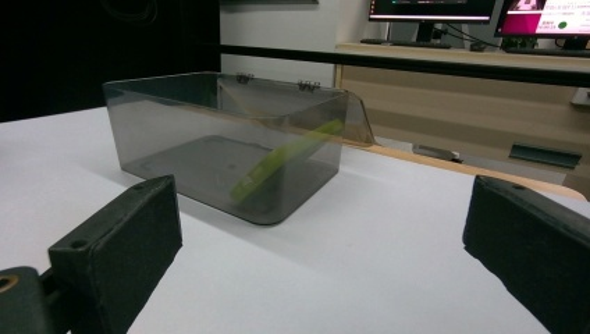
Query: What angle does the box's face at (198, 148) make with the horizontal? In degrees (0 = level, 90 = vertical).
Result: 90°
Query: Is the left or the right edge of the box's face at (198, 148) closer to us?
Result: the right edge
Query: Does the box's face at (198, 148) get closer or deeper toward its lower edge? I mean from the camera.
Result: deeper
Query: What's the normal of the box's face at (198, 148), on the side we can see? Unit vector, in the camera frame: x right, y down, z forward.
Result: (-0.50, 0.33, -0.80)
